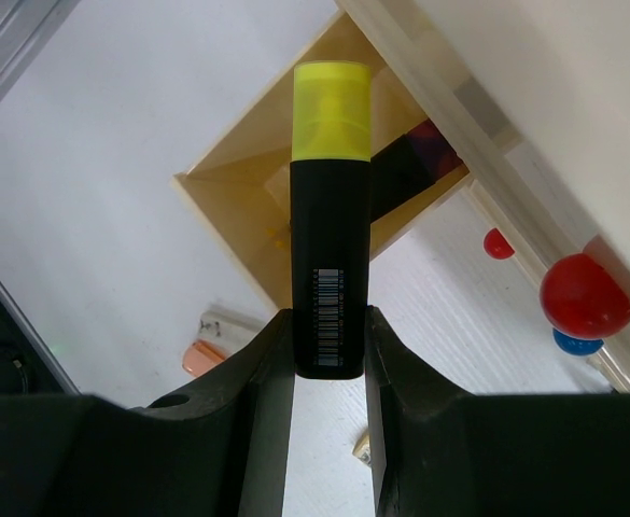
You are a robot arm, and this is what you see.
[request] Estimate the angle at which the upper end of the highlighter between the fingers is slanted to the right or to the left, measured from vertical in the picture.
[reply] 1° to the right
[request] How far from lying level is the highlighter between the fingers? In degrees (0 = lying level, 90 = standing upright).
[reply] 4°
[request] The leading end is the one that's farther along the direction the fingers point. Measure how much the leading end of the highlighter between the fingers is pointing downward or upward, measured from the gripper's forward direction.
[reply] 43° upward
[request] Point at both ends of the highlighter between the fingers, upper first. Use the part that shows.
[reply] (332, 61) and (326, 378)
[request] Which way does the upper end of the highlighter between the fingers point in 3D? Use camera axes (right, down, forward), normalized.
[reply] (0.02, -1.00, -0.04)
